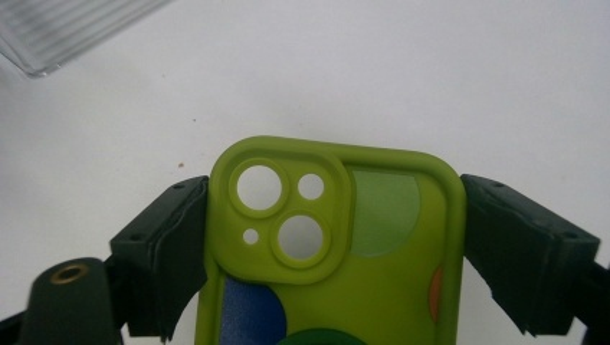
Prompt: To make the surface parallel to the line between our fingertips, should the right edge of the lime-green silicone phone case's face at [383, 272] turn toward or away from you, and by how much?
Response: Turn it 1° away from me

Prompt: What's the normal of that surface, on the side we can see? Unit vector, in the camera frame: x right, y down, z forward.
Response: [0.00, 0.02, -1.00]

